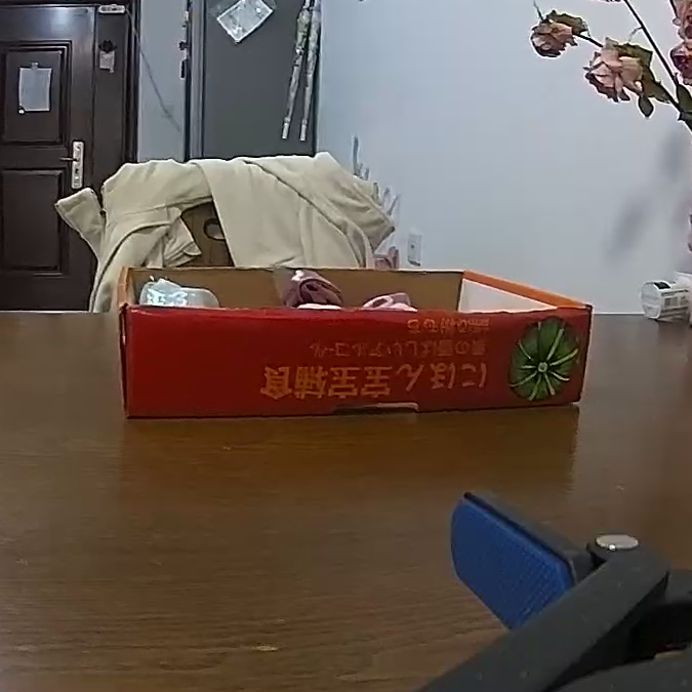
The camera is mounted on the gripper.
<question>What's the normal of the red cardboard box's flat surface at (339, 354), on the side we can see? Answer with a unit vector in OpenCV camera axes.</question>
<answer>x=0.28, y=0.25, z=-0.93</answer>
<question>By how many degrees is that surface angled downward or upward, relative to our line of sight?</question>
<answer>Down by 16°</answer>
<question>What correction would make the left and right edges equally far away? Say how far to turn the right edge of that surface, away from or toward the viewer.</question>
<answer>Turn it toward the viewer by 17°</answer>
